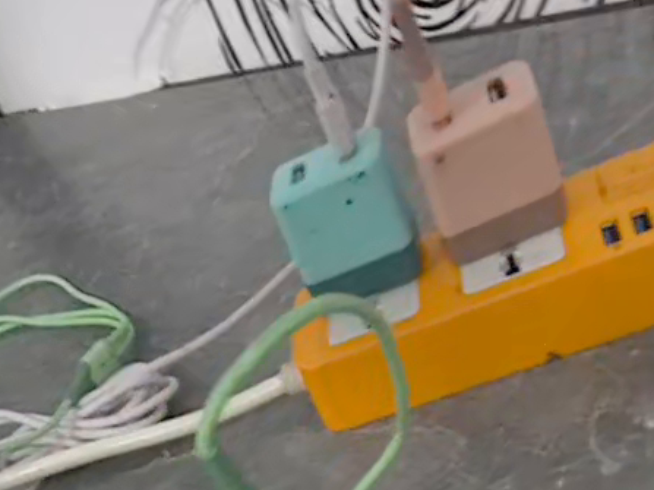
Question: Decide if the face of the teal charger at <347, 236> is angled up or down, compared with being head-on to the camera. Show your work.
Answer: Normal (right, down, forward): (-0.07, 0.51, -0.86)
Result: Down

